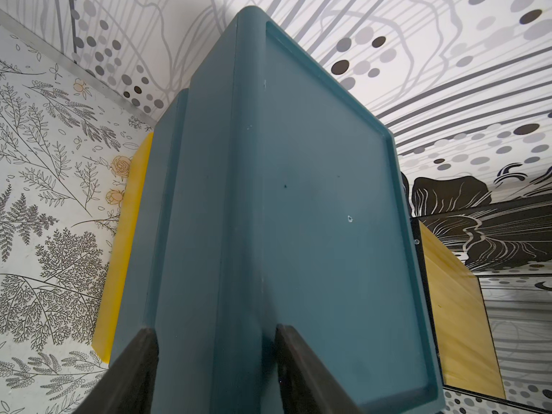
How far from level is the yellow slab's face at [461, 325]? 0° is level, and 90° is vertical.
1°.
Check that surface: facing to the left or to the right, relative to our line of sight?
Right.
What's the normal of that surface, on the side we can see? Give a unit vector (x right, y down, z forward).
x=0.75, y=-0.22, z=-0.62
